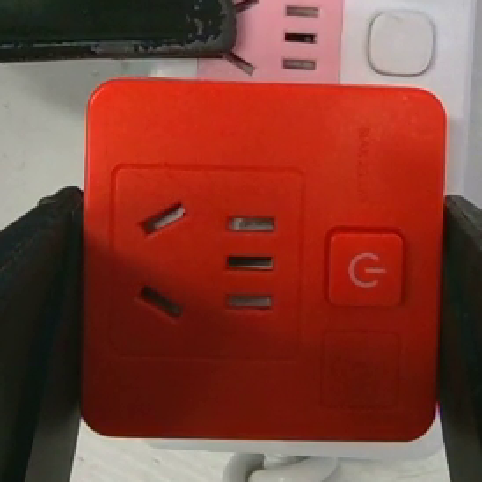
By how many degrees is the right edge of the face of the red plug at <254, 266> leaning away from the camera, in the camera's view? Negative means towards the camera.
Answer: -1
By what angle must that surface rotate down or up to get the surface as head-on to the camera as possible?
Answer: turn it 11° up
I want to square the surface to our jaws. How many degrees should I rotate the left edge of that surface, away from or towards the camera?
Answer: turn it 1° away from the camera
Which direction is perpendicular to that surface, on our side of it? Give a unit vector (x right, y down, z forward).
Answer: x=-0.03, y=0.16, z=-0.99
